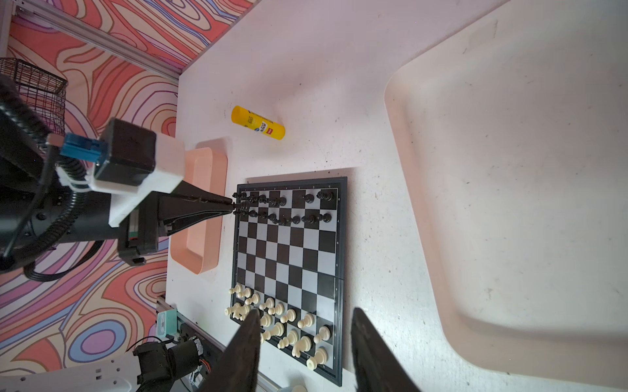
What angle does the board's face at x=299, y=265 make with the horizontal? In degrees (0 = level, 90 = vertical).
1 deg
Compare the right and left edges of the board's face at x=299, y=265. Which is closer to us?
right
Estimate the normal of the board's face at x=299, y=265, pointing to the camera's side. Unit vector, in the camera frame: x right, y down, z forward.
x=-0.60, y=-0.07, z=-0.80
